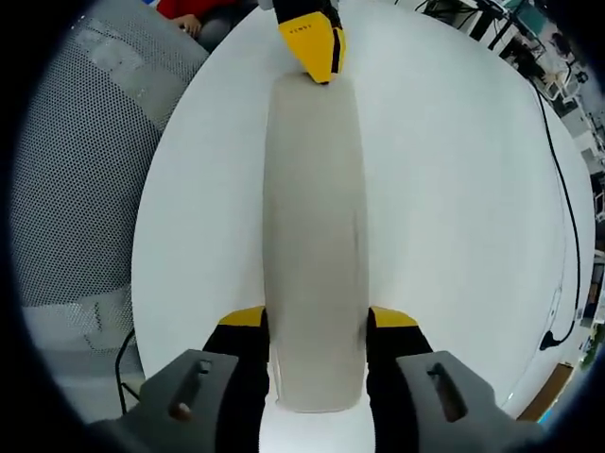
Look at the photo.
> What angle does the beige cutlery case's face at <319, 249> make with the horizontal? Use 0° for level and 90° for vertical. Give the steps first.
Normal (right, down, forward): x=-0.06, y=-0.07, z=-1.00
Up: x=-0.10, y=-0.07, z=-0.99
Result: 2°
